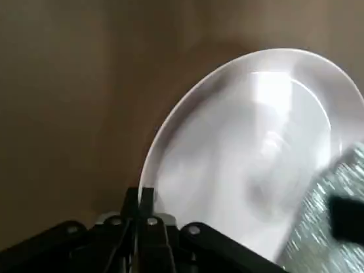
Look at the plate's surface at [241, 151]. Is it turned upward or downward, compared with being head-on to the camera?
downward
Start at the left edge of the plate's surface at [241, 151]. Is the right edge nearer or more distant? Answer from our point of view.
more distant
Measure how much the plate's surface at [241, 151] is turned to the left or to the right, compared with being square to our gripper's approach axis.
to the right by 18 deg
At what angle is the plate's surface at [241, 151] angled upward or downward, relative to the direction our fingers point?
downward by 4 deg
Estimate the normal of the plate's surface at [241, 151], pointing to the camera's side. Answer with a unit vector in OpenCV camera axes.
(0.38, 0.25, -0.89)
